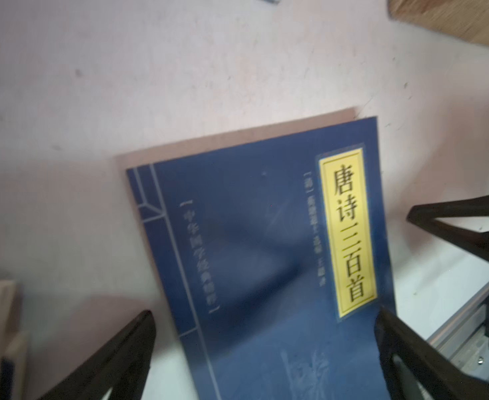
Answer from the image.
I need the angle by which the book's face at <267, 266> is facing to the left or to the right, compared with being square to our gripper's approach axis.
To the right by 27 degrees
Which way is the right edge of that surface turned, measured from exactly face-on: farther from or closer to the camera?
Farther from the camera
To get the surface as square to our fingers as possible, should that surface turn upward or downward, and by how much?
Turn it downward by 17 degrees
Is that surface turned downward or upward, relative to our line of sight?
Downward
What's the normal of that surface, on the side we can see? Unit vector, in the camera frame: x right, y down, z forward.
(0.36, 0.17, -0.92)
